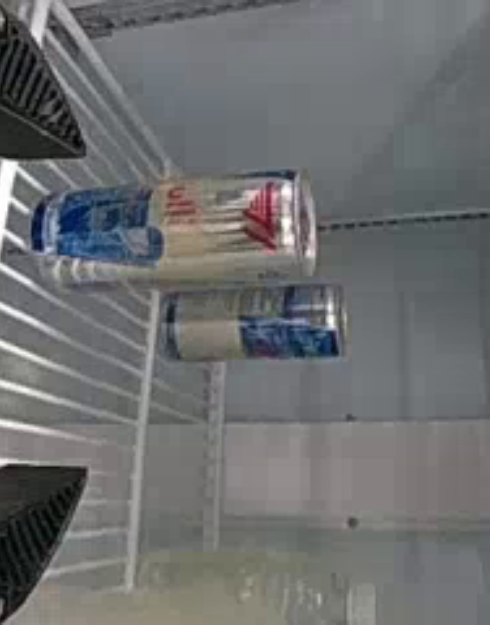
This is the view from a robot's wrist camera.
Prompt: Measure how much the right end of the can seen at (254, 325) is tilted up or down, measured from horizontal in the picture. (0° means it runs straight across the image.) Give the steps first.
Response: Ends: right (344, 320); left (162, 331)
Result: 3 deg up

